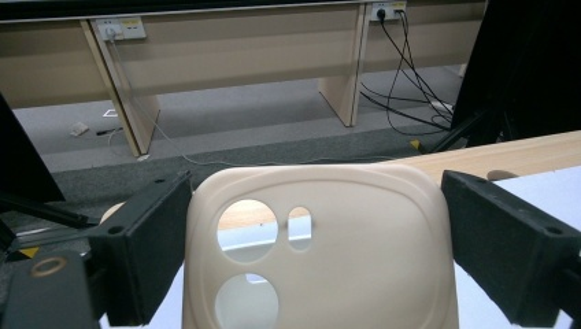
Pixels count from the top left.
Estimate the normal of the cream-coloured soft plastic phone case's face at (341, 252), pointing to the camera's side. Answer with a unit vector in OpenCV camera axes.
[0.01, -0.01, -1.00]

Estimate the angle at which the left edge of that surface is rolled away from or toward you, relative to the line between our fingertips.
toward me by 1 degree

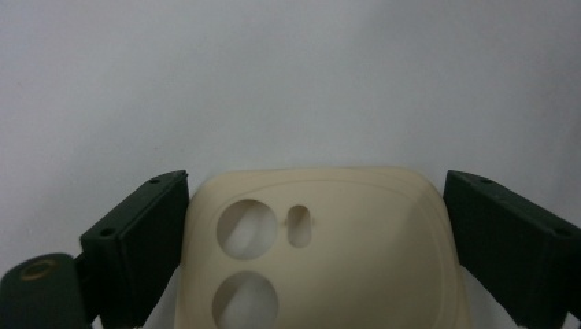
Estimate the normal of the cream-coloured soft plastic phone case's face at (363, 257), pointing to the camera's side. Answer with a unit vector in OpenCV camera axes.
[0.04, -0.25, -0.97]

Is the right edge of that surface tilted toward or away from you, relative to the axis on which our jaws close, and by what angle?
away from me by 2 degrees

